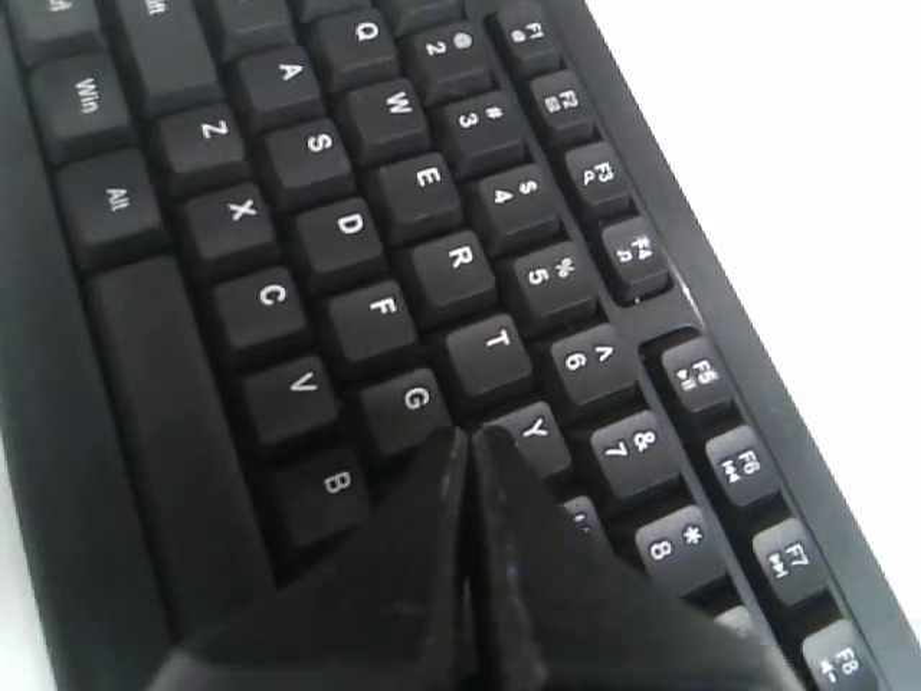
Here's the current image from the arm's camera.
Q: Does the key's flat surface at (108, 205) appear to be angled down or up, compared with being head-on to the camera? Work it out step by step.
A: Normal (right, down, forward): (0.07, -0.25, -0.96)
Result: up
